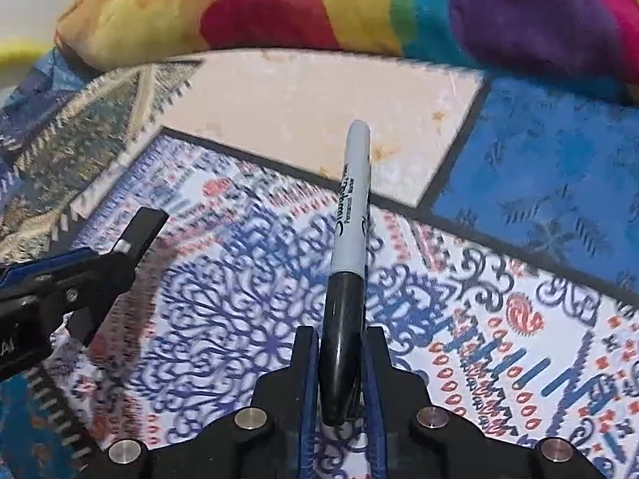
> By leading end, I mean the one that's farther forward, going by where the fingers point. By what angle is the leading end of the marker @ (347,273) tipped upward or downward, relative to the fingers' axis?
38° upward
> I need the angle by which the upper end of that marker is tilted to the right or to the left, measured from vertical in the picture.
6° to the right
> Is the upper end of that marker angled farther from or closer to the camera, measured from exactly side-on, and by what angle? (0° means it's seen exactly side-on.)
38° farther from the camera
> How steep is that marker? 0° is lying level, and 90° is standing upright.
6°
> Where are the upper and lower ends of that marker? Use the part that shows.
(362,120) and (331,425)
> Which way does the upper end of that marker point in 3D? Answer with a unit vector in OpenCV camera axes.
x=0.12, y=-0.79, z=0.60
